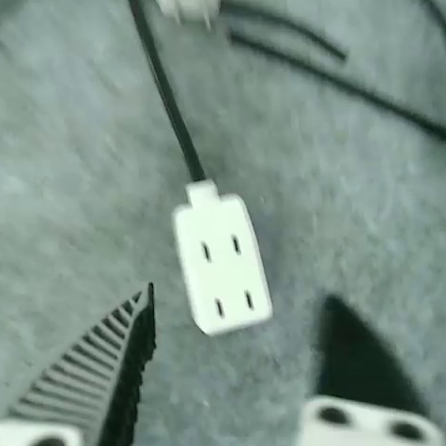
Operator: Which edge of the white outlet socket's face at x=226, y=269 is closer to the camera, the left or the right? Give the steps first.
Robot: Normal (right, down, forward): x=0.15, y=-0.02, z=-0.99
Result: The left edge.
